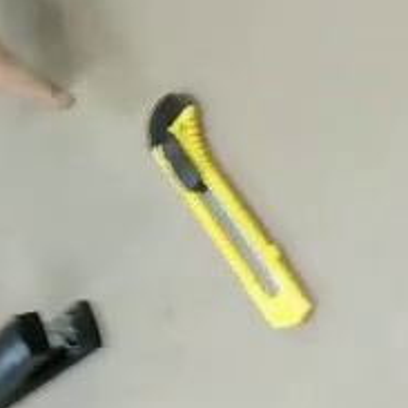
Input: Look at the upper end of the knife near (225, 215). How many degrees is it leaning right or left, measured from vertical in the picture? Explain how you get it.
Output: Ends: upper (150, 106); lower (297, 326)
Result: 34° left
